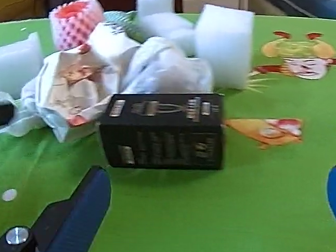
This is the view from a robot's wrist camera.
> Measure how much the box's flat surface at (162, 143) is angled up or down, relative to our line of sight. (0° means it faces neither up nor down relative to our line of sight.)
39 degrees down
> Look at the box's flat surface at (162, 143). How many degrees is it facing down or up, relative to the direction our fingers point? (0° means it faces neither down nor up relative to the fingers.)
13 degrees down
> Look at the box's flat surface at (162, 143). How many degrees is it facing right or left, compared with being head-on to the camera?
10 degrees left
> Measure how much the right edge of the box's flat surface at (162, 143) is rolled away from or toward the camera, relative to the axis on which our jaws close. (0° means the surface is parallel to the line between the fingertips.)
1 degree away from the camera
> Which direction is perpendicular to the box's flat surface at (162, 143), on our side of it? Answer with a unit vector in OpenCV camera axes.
(-0.13, 0.57, -0.81)
